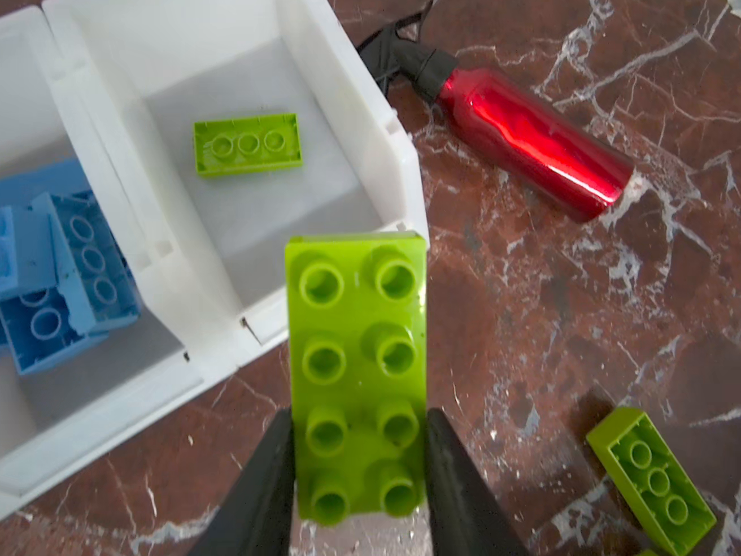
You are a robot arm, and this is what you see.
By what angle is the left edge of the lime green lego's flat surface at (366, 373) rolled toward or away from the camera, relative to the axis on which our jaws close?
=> 4° toward
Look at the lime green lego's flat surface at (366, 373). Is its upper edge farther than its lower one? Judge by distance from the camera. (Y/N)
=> N
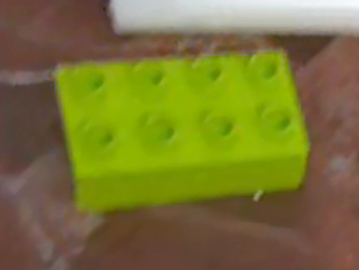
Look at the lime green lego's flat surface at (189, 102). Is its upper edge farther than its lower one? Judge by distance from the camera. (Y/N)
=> Y
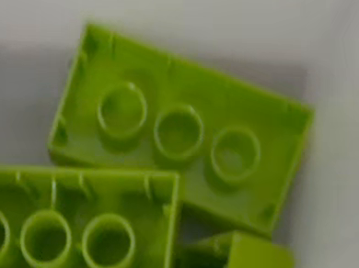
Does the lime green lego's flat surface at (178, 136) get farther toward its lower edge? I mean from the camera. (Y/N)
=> N
